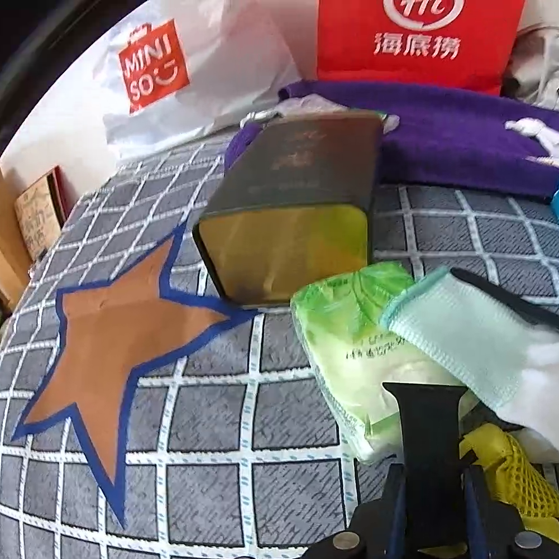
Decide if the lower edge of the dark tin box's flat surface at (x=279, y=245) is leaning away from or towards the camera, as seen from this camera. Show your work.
Normal (right, down, forward): (-0.18, 0.72, -0.66)
Result: away
